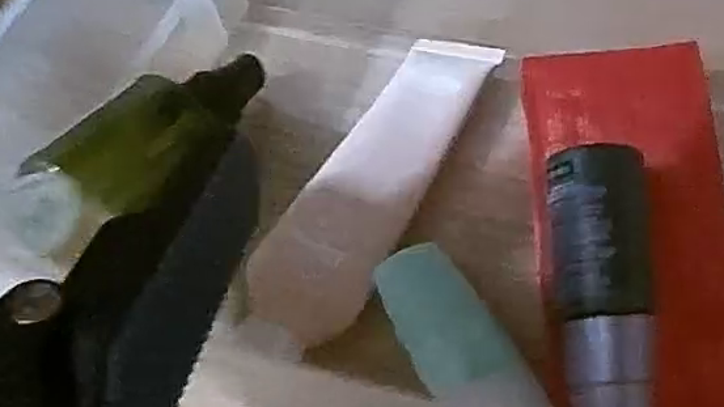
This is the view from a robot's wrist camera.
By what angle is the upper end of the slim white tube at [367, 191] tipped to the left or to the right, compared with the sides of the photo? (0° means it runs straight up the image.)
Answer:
to the right by 33 degrees
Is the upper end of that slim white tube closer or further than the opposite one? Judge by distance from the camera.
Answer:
further
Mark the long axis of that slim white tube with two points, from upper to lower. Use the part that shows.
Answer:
[471, 31] and [264, 350]
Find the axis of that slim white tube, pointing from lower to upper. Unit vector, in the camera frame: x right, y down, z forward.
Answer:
(0.48, -0.74, 0.47)
